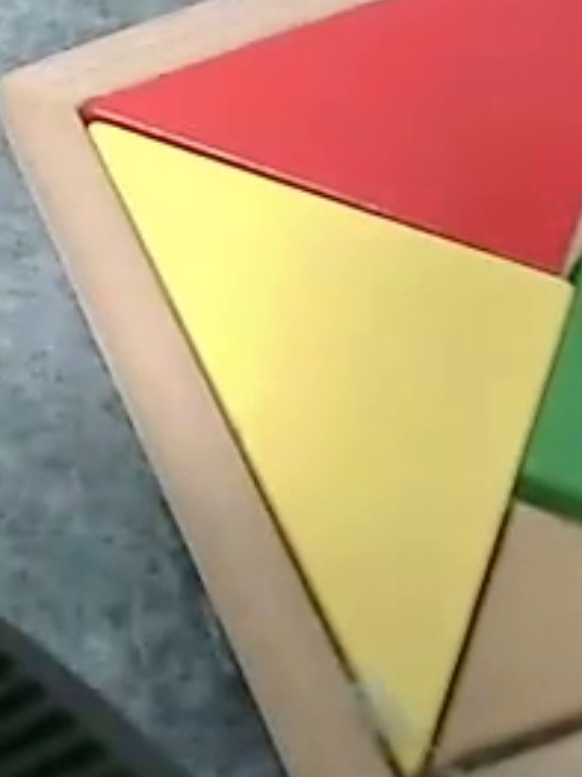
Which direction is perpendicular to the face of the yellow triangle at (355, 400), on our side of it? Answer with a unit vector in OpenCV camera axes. (0.14, -0.34, -0.93)
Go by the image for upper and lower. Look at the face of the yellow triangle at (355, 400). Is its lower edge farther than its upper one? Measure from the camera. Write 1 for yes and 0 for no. 0
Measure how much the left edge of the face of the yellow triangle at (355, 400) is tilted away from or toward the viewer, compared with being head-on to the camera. Toward the viewer by 11°
